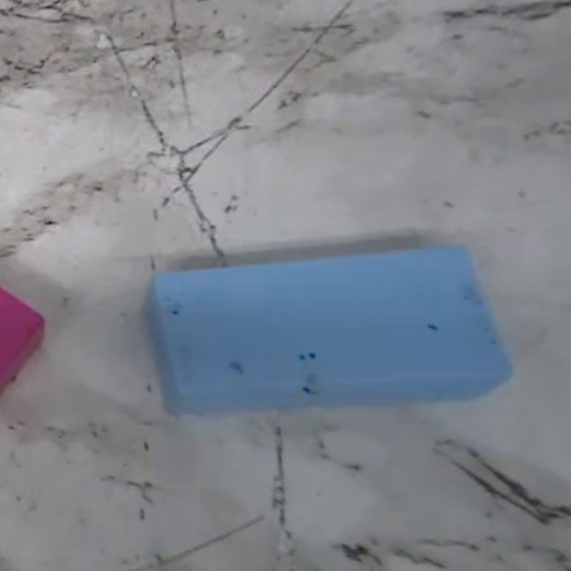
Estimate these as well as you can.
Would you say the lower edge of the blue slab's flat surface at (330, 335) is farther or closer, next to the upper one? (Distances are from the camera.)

Closer

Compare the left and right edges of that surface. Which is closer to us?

The left edge

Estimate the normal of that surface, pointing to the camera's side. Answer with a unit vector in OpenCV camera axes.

x=0.21, y=-0.42, z=-0.88

